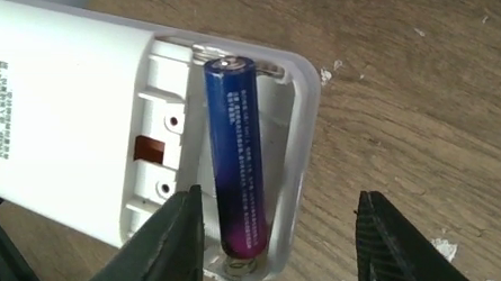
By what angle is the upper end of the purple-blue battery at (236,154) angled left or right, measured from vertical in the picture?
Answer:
5° left.
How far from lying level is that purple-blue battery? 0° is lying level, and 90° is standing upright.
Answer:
33°.
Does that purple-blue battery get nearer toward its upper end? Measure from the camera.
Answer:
Yep.
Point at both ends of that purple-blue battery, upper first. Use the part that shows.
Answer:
(228,56) and (246,259)
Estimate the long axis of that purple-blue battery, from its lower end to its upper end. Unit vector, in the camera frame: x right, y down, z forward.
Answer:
x=-0.08, y=-0.90, z=-0.42
